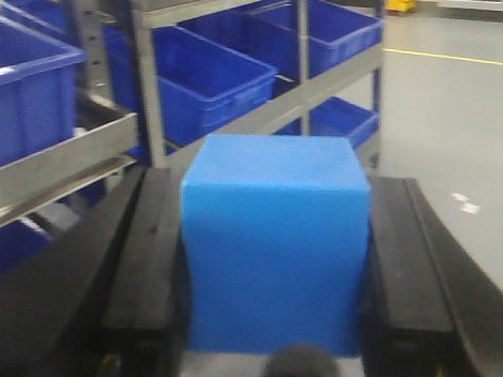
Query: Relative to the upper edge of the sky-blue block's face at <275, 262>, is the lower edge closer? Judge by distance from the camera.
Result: No
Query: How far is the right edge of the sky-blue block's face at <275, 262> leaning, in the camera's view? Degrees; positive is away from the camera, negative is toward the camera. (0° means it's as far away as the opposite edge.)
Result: -1
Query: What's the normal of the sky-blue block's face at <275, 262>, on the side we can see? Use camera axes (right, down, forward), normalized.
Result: [-0.06, 0.45, -0.89]
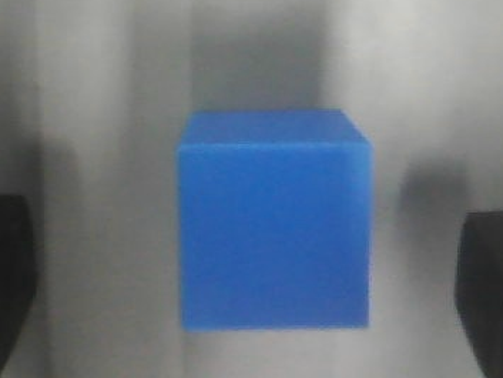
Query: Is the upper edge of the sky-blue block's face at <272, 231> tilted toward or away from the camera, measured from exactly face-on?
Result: Toward
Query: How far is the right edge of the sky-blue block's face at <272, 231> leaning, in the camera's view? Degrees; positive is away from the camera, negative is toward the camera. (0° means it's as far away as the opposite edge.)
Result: 3
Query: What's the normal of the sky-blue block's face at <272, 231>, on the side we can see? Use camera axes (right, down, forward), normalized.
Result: [0.02, 0.22, -0.97]
